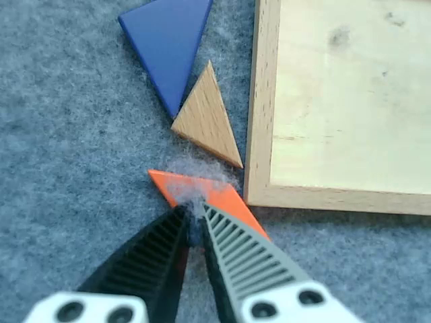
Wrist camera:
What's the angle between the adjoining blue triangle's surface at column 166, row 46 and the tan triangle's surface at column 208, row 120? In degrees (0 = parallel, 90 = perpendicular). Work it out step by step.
Normal (right, down, forward): x=0.17, y=-0.08, z=-0.98
Other normal: x=0.12, y=-0.08, z=-0.99
Result: 3 degrees

